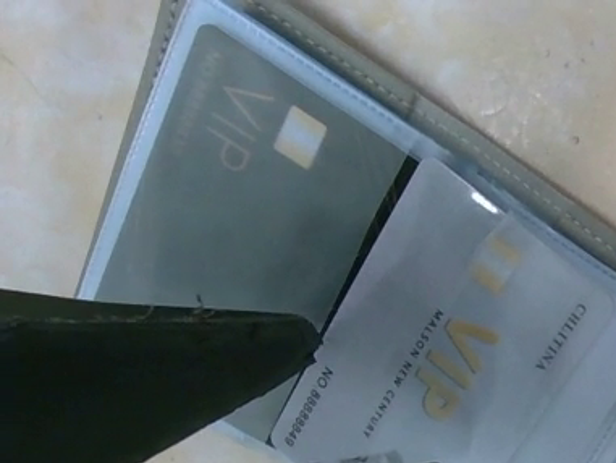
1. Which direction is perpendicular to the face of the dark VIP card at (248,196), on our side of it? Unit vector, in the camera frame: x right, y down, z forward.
(-0.47, 0.06, -0.88)
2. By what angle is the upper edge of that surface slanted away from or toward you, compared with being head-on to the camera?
toward by 2 degrees
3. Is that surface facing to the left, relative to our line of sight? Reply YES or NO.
YES
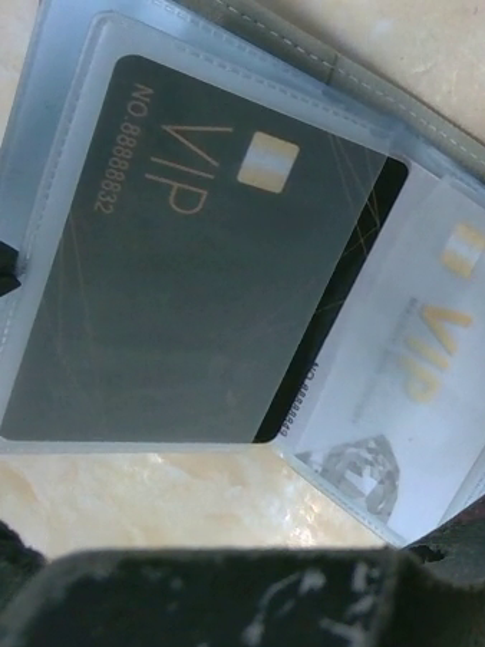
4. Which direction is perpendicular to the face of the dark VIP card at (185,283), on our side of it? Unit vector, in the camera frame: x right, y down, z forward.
(0.28, 0.53, -0.80)
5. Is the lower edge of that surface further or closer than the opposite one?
further
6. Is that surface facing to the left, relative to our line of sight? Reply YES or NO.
NO
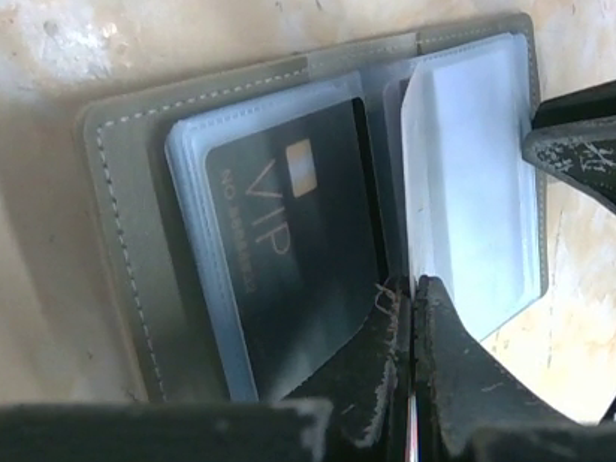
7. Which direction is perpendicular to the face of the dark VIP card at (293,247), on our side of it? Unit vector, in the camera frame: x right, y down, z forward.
(0.68, 0.13, -0.72)
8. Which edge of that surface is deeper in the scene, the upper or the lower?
lower
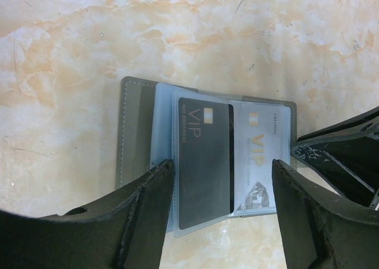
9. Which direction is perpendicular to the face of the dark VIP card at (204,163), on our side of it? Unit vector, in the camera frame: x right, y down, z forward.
(0.58, 0.00, -0.81)
